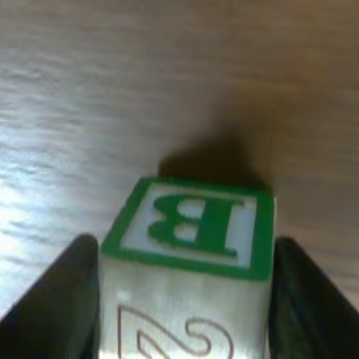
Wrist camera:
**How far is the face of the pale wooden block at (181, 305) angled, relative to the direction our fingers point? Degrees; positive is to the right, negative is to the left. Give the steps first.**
Normal (right, down, forward): [-0.16, 0.36, -0.92]
Fingers: [0.02, -0.59, 0.81]
Result: -8

